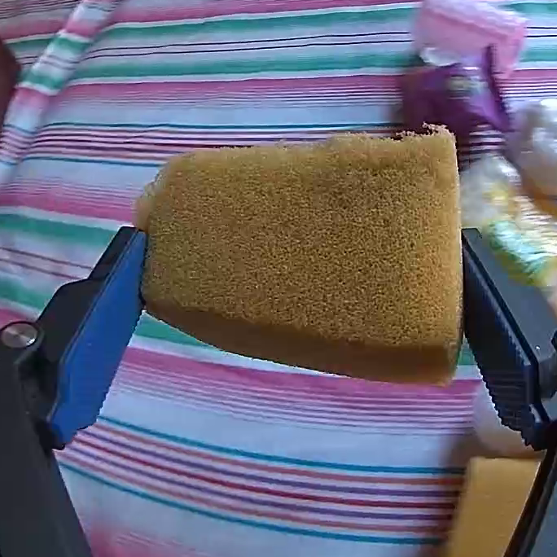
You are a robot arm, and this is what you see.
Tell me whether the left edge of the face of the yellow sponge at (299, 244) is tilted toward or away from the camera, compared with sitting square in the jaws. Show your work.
Normal (right, down, forward): x=-0.35, y=-0.22, z=-0.91
Line between the fingertips: x=1.00, y=0.01, z=-0.03
Result: Away.
